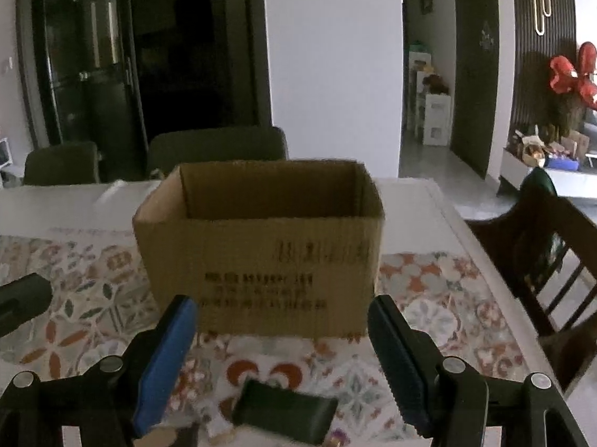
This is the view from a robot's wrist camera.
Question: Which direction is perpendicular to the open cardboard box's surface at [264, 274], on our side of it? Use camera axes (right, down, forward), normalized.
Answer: (-0.03, 0.53, -0.85)

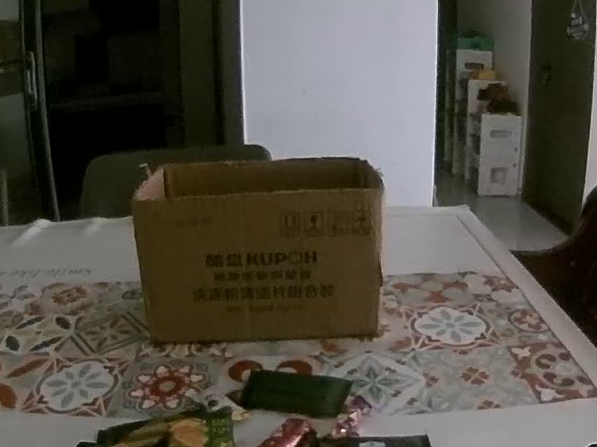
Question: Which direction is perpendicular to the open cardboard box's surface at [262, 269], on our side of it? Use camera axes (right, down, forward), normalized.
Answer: (0.01, 0.33, -0.94)

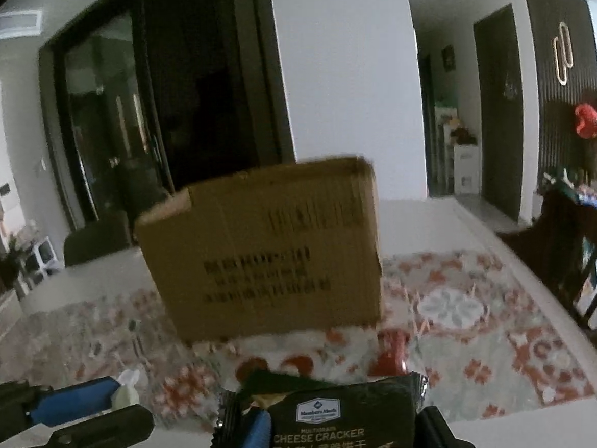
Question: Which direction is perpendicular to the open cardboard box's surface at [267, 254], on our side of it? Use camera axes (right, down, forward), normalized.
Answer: (-0.10, 0.35, -0.93)

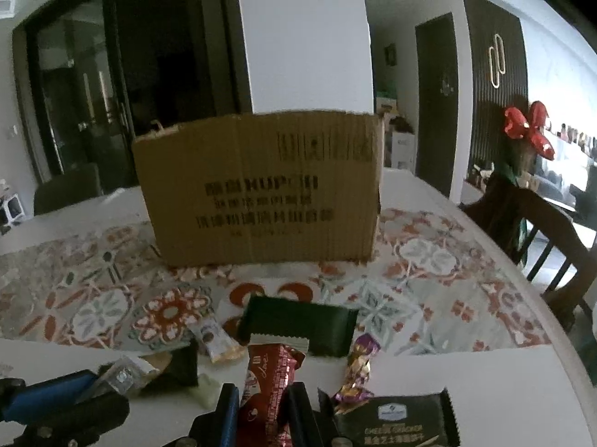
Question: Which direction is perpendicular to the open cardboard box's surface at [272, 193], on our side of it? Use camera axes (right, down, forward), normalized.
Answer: (0.04, 0.44, -0.90)

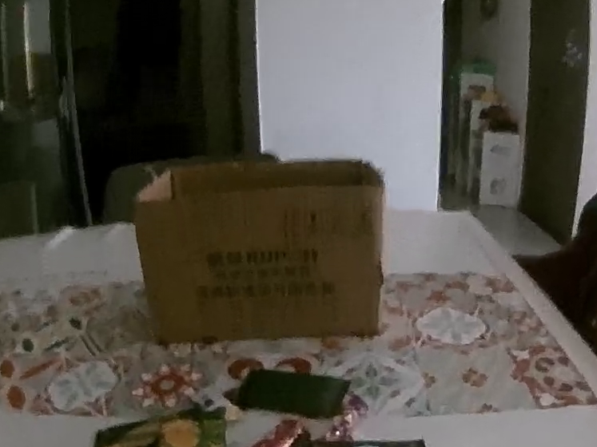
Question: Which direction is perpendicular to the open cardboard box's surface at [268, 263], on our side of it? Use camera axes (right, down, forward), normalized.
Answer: (-0.03, 0.32, -0.95)

